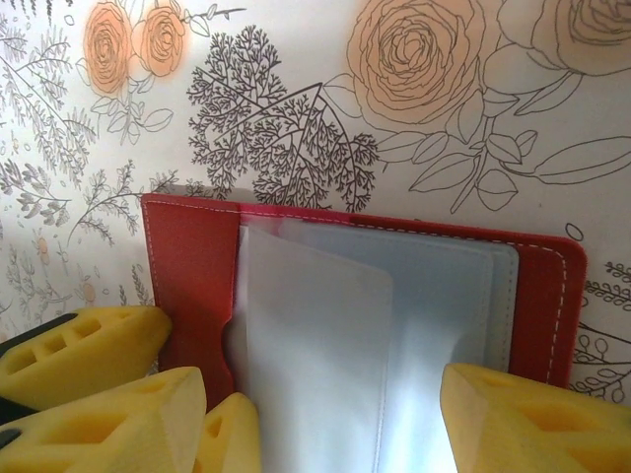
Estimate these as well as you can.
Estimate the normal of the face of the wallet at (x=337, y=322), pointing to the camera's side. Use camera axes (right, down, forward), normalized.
x=-0.58, y=0.15, z=-0.80
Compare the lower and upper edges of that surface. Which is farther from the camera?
Lower
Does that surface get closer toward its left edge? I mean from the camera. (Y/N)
N
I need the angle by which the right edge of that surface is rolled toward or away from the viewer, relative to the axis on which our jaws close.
35 deg toward
